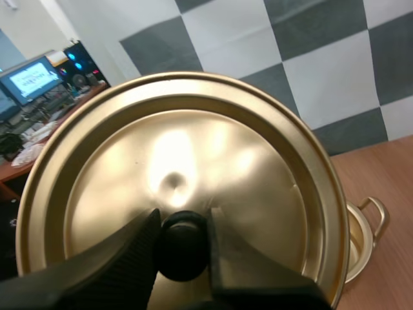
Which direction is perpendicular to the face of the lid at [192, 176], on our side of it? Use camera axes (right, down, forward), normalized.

x=-0.05, y=-0.09, z=-0.99

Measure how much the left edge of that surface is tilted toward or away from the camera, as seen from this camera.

away from the camera by 6°

